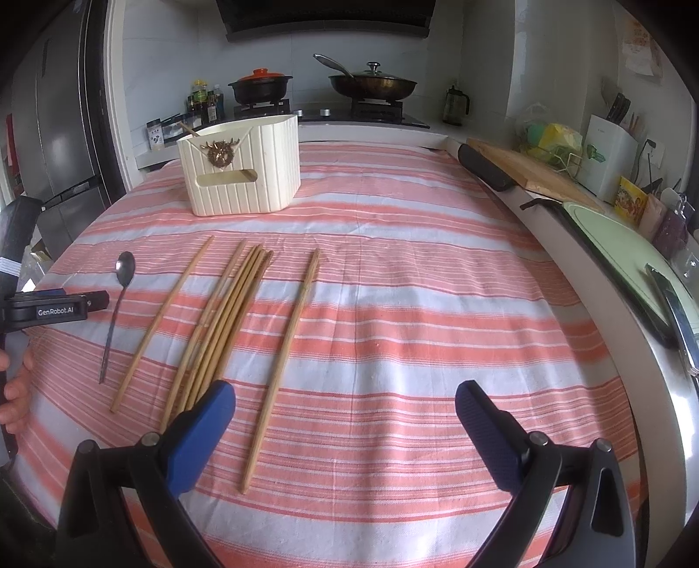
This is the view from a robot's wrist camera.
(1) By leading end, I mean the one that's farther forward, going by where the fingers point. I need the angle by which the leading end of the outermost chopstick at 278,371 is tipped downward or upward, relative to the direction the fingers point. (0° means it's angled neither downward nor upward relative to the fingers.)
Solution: 31 degrees up
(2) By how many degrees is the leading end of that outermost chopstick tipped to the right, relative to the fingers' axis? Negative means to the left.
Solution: 9
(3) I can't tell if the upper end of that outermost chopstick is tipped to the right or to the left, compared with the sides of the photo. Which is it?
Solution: right
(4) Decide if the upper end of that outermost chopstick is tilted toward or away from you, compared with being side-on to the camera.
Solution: away
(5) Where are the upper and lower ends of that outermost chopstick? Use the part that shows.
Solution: 319,249 and 244,494
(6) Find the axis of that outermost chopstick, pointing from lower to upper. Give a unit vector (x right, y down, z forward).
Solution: (0.12, -0.67, 0.74)
